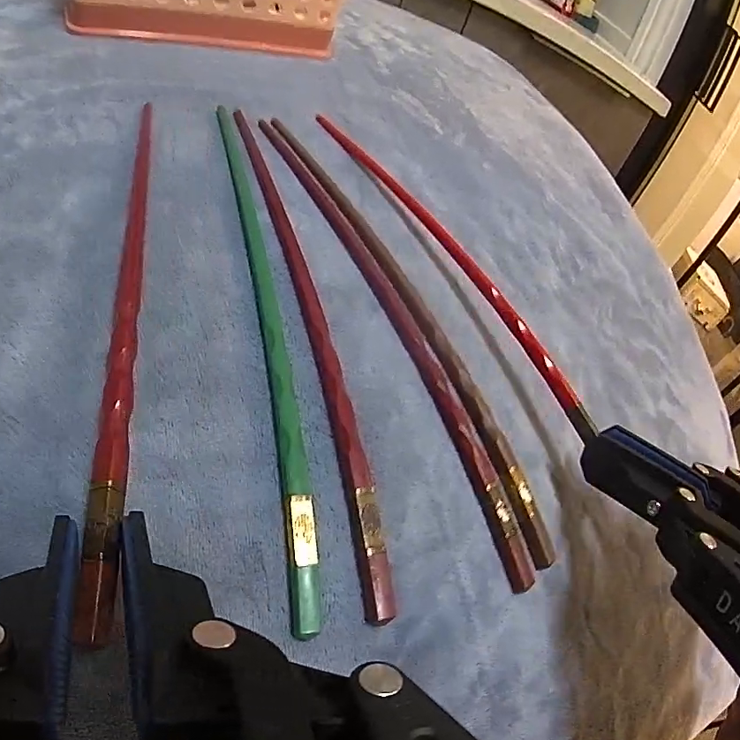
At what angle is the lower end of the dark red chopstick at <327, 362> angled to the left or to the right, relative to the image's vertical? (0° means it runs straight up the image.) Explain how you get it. Ends: lower <383, 624>; upper <235, 110>
Result: Right by 16 degrees.
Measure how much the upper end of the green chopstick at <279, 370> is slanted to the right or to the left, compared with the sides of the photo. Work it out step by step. Ends: upper <220, 106>; lower <307, 638>
Result: Left by 9 degrees.
